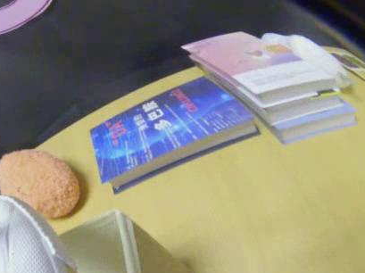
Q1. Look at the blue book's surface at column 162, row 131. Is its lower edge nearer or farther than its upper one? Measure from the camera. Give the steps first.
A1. Normal (right, down, forward): [-0.37, -0.67, -0.64]
Result: Nearer

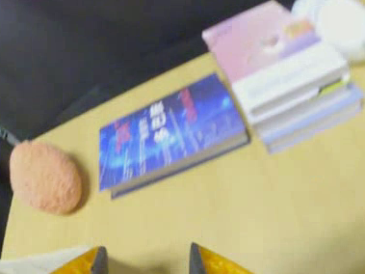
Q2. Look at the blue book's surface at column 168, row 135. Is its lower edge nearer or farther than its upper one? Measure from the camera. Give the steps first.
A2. Normal (right, down, forward): [-0.42, -0.58, -0.70]
Result: Nearer

